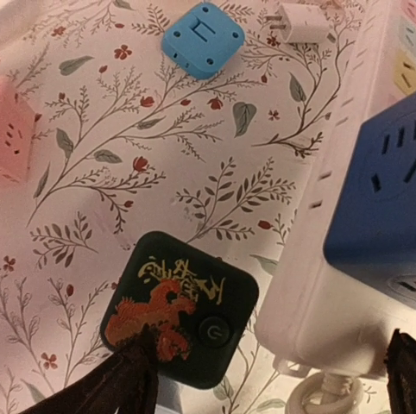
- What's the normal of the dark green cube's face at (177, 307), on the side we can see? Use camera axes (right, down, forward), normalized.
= x=0.08, y=-0.21, z=-0.97
